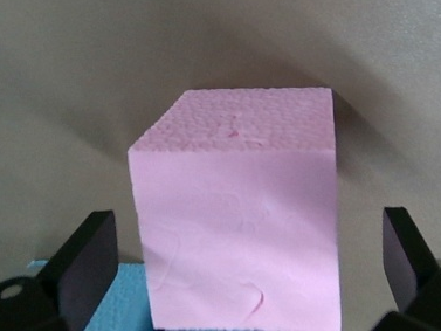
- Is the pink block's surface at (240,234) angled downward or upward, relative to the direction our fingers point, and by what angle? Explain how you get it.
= Normal (right, down, forward): x=-0.21, y=0.45, z=-0.87
Fingers: x=0.11, y=-0.35, z=0.93
Result: Down by 6°
